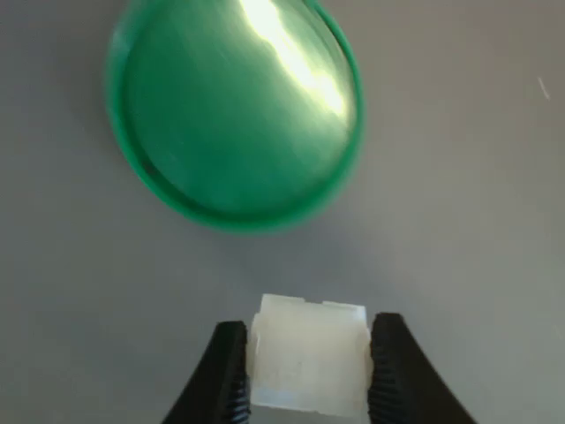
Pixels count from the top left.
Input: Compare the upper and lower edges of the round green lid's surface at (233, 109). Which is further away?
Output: Lower
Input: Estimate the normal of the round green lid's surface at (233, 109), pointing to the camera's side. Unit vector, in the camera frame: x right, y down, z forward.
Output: x=0.00, y=0.36, z=-0.93
